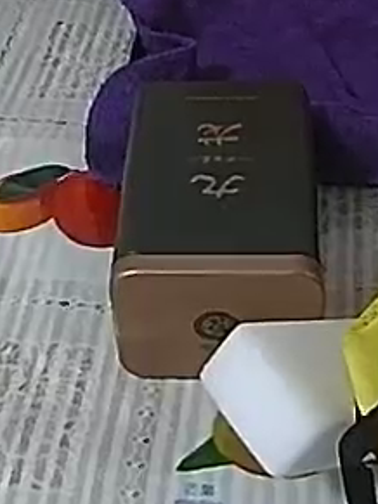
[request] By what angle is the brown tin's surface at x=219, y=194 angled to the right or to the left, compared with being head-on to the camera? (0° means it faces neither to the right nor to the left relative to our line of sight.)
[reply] 3 degrees left
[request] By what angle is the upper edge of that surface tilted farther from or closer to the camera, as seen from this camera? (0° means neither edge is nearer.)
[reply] 47 degrees farther
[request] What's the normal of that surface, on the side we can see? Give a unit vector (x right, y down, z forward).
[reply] (-0.05, -0.70, -0.72)
